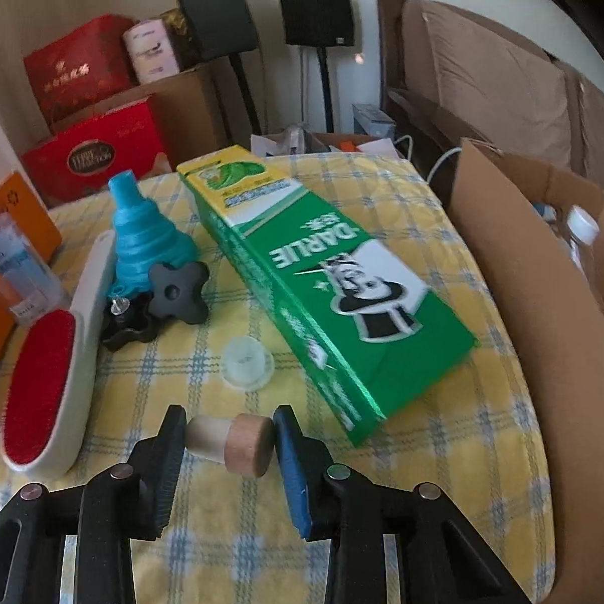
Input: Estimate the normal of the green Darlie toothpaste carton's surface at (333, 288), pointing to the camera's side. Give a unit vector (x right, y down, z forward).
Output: x=-0.02, y=-0.64, z=-0.77
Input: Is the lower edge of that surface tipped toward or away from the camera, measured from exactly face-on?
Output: Toward.
